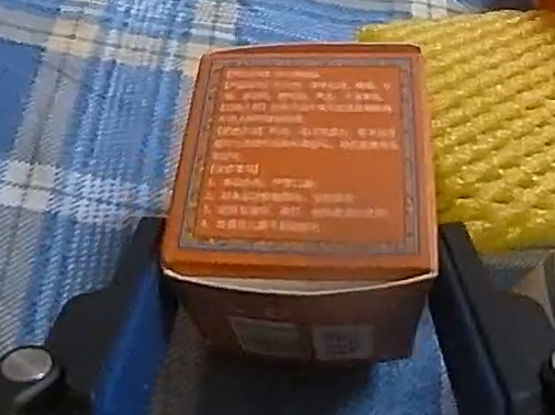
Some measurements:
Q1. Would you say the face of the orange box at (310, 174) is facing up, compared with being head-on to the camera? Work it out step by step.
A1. Normal (right, down, forward): [-0.07, -0.53, -0.84]
Result: yes

